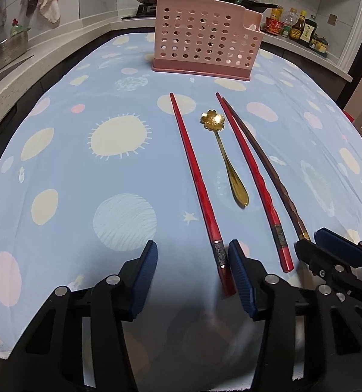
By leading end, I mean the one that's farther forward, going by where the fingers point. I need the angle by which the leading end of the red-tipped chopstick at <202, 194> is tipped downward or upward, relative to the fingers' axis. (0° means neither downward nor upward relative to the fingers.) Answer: 46 degrees upward
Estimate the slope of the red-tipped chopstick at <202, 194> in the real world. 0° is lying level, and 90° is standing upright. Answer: 1 degree
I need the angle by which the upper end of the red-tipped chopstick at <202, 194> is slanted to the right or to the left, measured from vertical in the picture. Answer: 17 degrees to the left
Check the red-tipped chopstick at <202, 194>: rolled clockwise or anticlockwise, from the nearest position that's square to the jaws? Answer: Anticlockwise
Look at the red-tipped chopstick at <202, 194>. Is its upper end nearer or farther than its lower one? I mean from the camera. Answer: Farther
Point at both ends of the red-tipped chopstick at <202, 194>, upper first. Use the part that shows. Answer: <171, 93> and <231, 295>
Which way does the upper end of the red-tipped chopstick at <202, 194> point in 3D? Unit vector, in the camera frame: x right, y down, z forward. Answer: [-0.20, -0.85, 0.48]
